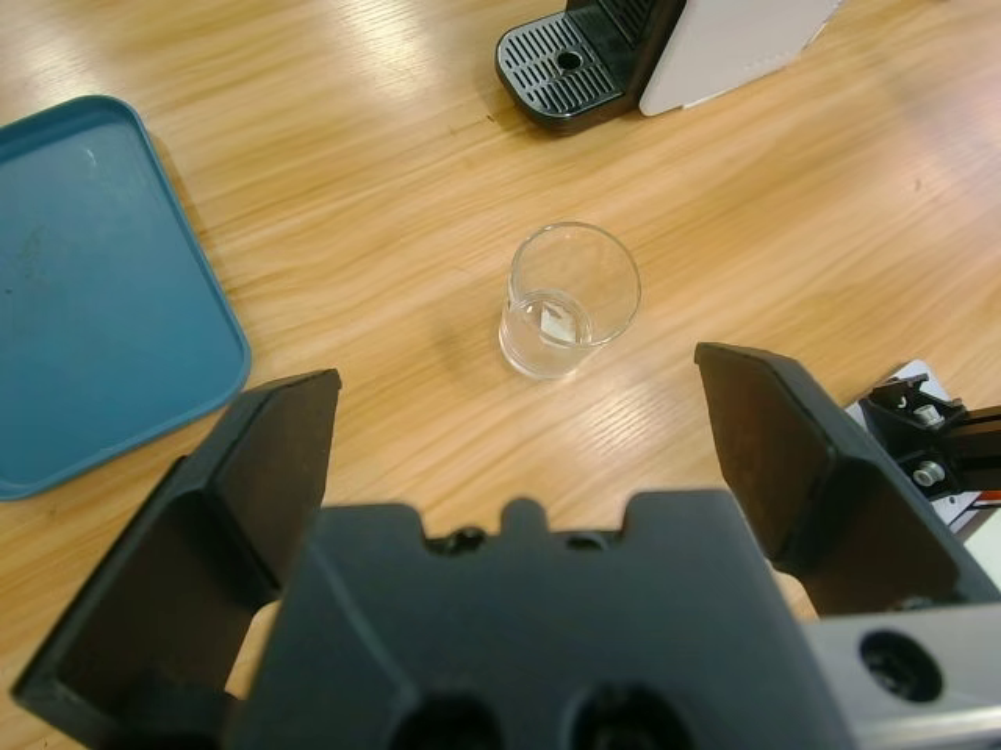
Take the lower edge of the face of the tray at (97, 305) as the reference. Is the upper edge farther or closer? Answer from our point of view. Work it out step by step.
Normal (right, down, forward): x=0.10, y=-0.25, z=-0.96
Result: farther

